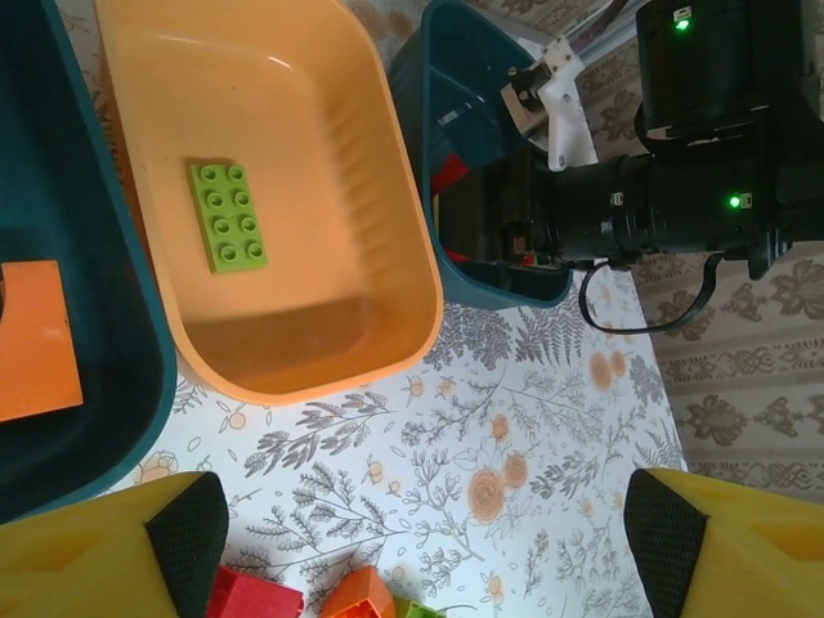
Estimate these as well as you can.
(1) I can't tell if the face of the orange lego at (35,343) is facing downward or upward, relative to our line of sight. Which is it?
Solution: up
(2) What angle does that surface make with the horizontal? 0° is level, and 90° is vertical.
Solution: 2°
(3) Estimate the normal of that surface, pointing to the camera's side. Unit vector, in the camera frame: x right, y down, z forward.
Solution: (0.60, -0.21, -0.77)
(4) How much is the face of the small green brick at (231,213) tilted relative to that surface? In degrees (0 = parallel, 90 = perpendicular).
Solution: 3°
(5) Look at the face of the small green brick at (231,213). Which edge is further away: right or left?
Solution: right
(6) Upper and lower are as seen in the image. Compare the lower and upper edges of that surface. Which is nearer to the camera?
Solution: lower
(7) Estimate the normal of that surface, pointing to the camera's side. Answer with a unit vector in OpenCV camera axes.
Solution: (0.62, -0.25, -0.75)
